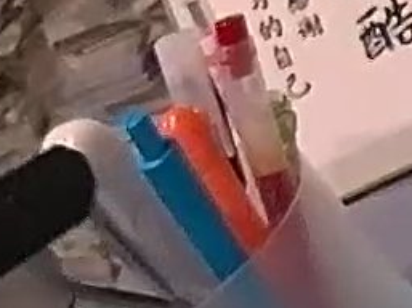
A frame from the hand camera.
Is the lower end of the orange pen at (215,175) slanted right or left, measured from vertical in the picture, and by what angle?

32° right.

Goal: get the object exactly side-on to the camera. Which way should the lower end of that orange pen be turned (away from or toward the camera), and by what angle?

Turn it 26° toward the camera.

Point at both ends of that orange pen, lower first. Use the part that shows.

(261,248) and (171,101)

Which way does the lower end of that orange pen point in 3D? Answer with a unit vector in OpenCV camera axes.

[0.50, 0.76, 0.41]

